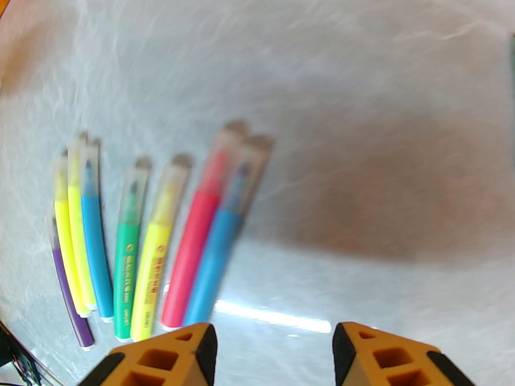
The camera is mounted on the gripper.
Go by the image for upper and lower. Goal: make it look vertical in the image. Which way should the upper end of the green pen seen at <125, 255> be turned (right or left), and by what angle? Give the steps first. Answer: Ends: upper <137, 167>; lower <123, 342>
Result: Turn it left by 4 deg
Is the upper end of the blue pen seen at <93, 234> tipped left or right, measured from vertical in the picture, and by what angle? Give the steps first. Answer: Ends: upper <90, 144>; lower <110, 322>
Result: Left by 6 deg
